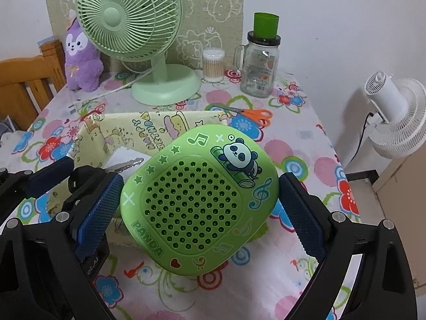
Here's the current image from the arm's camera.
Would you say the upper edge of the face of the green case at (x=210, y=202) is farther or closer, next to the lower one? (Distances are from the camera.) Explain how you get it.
Normal (right, down, forward): (0.05, -0.35, -0.94)
Result: Farther
